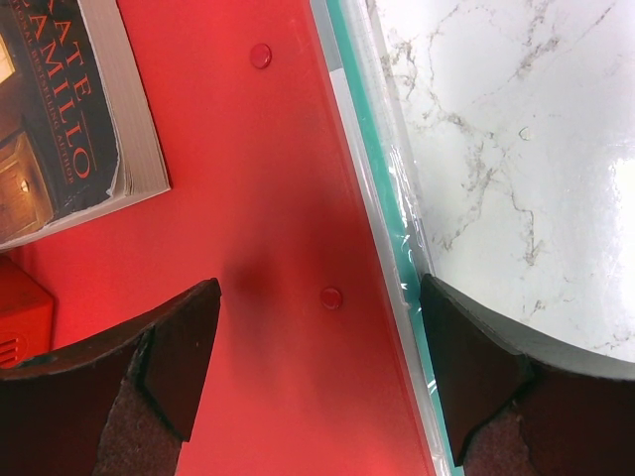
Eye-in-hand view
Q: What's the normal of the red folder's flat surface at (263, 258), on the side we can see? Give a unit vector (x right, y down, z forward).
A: (-0.35, 0.16, -0.92)
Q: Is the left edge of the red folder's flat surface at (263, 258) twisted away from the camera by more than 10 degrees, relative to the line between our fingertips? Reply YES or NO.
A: YES
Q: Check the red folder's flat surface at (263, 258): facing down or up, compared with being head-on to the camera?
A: down
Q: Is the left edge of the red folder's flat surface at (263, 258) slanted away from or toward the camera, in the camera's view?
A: away from the camera
